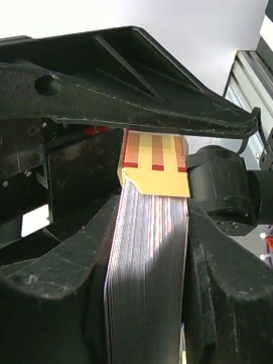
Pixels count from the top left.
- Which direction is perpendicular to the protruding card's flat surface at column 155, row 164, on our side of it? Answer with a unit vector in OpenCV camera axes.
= [0.09, -0.88, -0.47]
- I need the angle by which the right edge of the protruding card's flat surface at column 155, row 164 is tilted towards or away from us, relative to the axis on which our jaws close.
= 7 deg away.
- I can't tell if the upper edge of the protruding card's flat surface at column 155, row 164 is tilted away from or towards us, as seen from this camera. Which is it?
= Away.
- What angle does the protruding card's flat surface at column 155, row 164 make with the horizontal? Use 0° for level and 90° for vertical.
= 89 deg.
